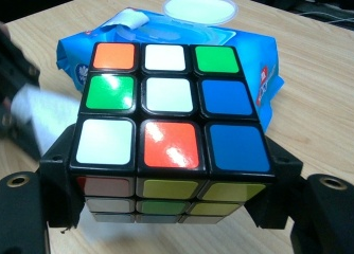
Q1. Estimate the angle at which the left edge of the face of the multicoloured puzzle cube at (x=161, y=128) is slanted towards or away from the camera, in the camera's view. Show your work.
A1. Normal (right, down, forward): [0.16, -0.56, -0.81]
Result: Towards by 7°.

